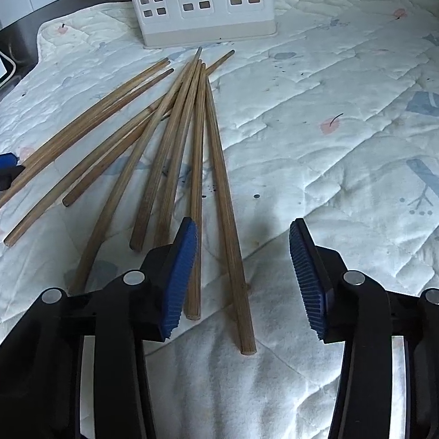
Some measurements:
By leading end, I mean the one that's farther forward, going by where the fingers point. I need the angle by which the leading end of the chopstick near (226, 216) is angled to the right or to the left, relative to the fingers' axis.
Left by 10 degrees.
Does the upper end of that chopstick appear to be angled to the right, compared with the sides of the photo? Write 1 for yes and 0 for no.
0
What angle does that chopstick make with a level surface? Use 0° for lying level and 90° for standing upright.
0 degrees.
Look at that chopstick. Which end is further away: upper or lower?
Upper.
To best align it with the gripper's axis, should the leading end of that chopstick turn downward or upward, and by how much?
Turn it down by 29 degrees.
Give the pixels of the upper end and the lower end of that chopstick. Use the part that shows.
(206, 76) and (250, 354)
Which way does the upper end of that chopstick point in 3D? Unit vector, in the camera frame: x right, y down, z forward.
x=-0.11, y=-0.83, z=0.55
